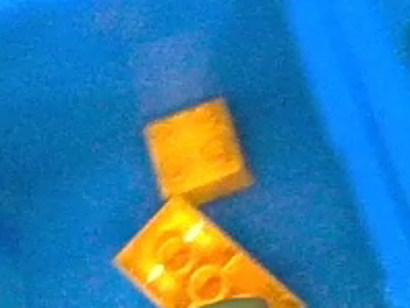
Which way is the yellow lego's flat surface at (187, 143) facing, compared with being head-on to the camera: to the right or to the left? left
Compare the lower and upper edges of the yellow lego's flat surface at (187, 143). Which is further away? the upper edge
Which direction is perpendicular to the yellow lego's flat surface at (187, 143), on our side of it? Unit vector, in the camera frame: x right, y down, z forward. [-0.29, -0.18, -0.94]
